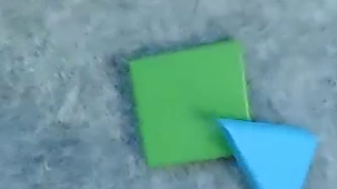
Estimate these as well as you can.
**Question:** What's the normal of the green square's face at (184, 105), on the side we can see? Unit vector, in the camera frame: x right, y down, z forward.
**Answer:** [-0.04, 0.13, -0.99]

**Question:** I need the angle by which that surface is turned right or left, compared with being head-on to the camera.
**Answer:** Left by 1°

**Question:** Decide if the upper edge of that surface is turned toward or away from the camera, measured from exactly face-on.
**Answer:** Toward the camera

